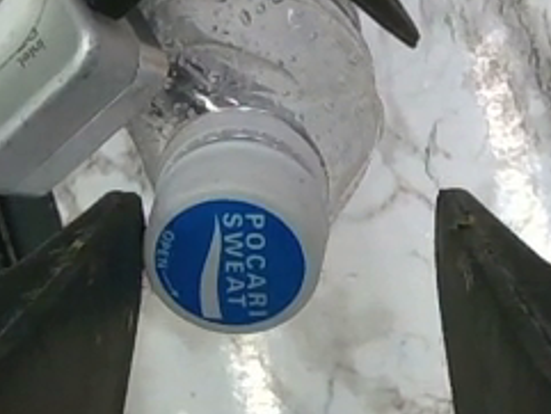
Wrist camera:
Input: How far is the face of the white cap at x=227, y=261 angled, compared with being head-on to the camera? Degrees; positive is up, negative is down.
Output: -32
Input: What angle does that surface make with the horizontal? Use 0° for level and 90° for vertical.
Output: 11 degrees
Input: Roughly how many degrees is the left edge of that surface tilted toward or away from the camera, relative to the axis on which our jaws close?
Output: away by 2 degrees
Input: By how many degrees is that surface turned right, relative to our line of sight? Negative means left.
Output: -8
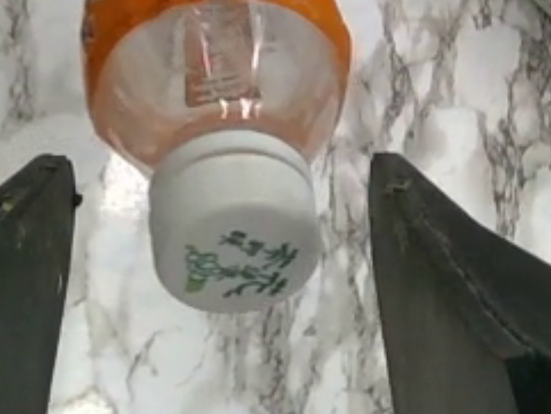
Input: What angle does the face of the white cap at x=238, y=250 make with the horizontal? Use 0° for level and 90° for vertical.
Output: 50 degrees
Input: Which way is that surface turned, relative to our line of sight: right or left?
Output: right
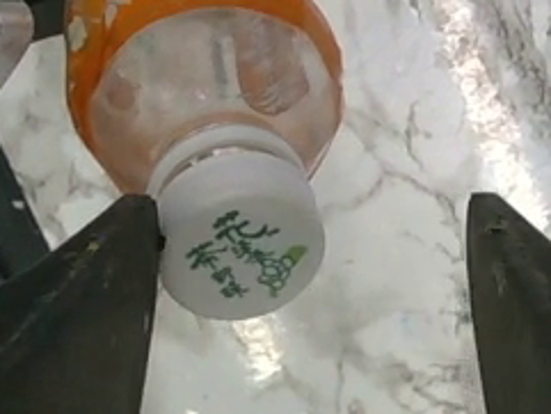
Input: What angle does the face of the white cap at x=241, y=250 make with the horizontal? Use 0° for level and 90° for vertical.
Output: 21 degrees
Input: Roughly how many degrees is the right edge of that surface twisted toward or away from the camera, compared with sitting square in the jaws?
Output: away by 18 degrees
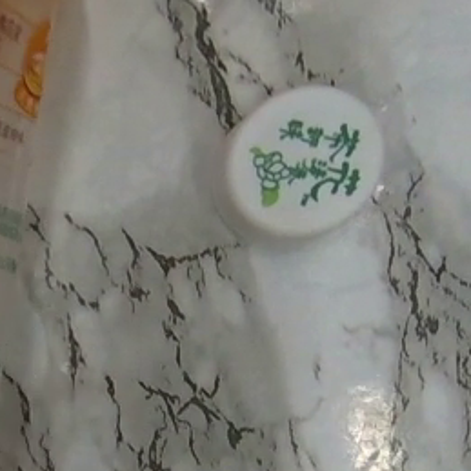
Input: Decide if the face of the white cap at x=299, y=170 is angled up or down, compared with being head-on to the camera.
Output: up
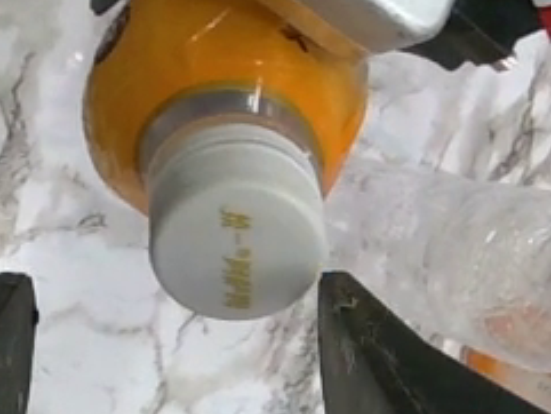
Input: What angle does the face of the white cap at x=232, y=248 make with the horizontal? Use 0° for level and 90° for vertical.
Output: 32 degrees
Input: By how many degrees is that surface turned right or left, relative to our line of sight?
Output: right by 3 degrees
